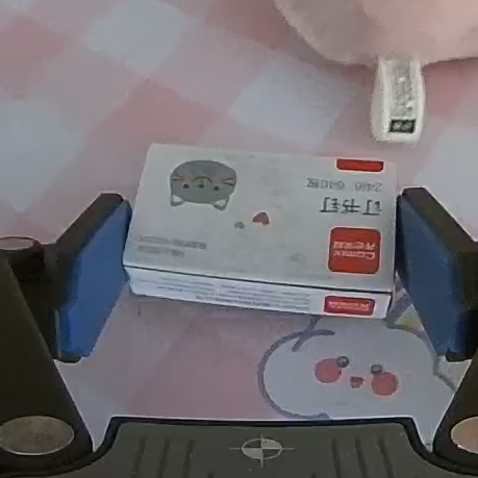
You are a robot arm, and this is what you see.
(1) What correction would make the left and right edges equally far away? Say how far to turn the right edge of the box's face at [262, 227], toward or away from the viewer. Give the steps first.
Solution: Normal (right, down, forward): x=-0.09, y=-0.44, z=-0.89
Result: Turn it away from the viewer by 4°
